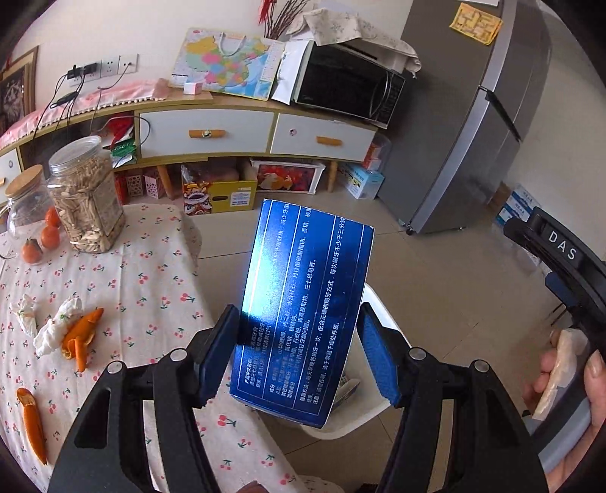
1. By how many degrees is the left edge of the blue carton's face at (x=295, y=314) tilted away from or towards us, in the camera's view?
7 deg away from us
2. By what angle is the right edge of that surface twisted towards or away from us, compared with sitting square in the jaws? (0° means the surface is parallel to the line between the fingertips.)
7 deg towards us
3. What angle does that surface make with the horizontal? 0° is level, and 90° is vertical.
43 deg
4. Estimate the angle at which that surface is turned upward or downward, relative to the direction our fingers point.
22 deg upward
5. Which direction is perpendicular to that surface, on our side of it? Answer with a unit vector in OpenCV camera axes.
(-0.09, -0.13, -0.99)
